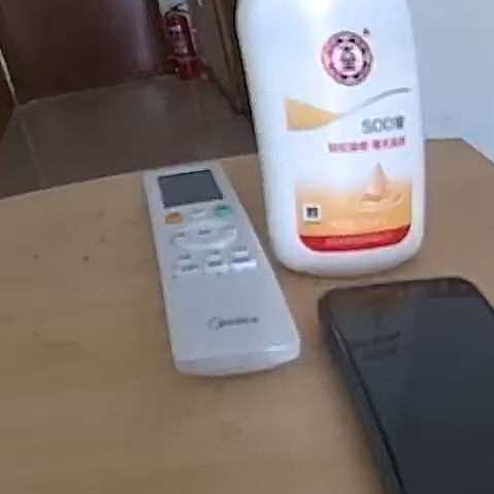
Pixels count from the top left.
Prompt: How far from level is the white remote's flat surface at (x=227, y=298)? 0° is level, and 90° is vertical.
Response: 2°

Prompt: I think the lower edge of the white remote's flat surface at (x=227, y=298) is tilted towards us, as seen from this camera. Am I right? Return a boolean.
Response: true

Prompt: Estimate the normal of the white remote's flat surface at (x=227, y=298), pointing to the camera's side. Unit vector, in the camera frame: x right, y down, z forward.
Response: [-0.09, -0.86, -0.50]

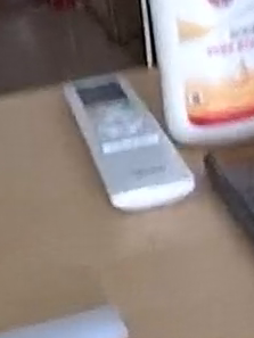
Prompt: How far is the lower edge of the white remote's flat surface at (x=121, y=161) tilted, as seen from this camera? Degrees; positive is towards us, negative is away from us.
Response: 63

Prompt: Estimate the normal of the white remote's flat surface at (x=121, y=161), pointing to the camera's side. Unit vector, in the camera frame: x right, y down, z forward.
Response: [-0.11, -0.88, -0.45]

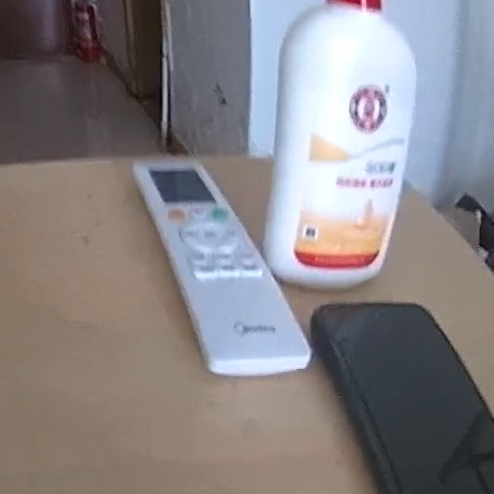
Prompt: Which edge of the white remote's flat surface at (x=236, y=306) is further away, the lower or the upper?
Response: upper

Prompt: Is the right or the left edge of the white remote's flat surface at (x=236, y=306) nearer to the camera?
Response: left

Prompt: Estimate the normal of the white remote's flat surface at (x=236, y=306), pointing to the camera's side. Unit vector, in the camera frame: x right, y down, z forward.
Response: [0.14, -0.83, -0.54]

